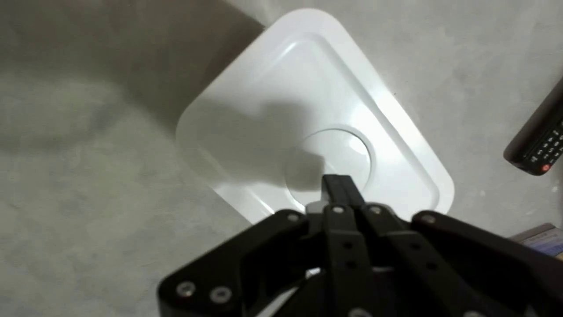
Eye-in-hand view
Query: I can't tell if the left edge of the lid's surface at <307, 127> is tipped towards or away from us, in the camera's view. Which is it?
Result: towards
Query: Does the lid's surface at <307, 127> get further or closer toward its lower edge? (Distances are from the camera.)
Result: further
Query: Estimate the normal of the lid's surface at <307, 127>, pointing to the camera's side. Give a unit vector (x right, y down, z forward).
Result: (0.15, 0.39, -0.91)
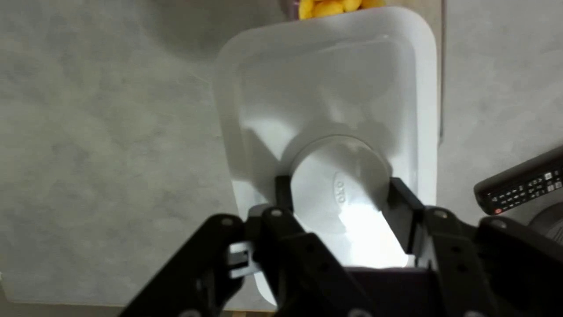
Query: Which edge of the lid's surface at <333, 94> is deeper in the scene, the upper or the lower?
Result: lower
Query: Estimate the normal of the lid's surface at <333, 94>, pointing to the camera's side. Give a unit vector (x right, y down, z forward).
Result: (0.05, 0.36, -0.93)
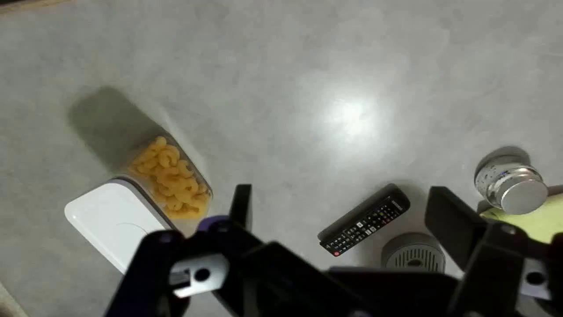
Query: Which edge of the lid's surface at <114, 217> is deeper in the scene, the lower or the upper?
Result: lower
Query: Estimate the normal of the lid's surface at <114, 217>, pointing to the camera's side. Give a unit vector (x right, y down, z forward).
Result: (-0.05, 0.49, -0.87)
